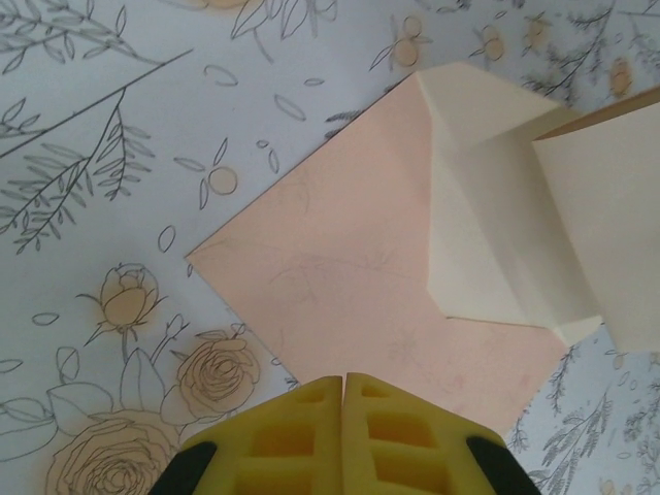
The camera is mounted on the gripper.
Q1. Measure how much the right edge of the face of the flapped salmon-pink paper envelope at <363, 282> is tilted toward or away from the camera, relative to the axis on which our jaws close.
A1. away from the camera by 25 degrees

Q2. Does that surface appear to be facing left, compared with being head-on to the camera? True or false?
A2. false

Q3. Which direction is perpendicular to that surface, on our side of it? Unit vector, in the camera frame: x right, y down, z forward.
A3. x=0.40, y=0.05, z=-0.91

